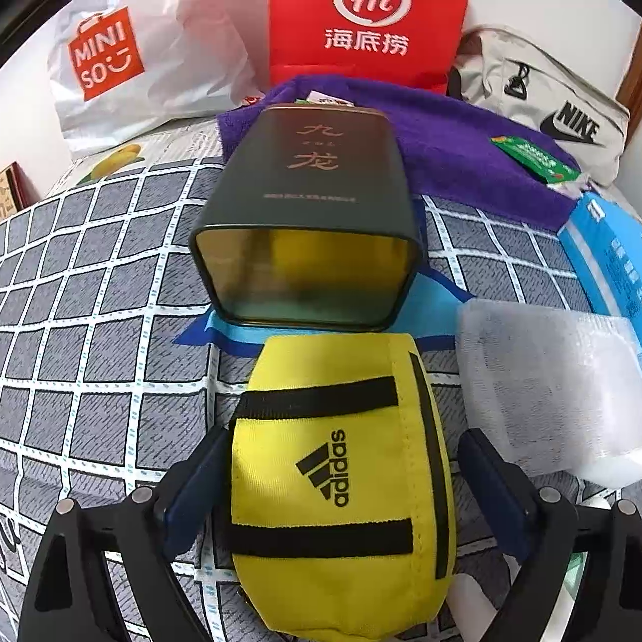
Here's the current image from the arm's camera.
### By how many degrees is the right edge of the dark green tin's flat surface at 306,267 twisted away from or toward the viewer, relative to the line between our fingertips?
1° toward the viewer.

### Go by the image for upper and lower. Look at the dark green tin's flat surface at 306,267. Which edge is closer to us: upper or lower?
The upper edge.

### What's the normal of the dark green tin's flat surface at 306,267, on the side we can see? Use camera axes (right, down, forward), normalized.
[-0.06, 0.86, -0.51]

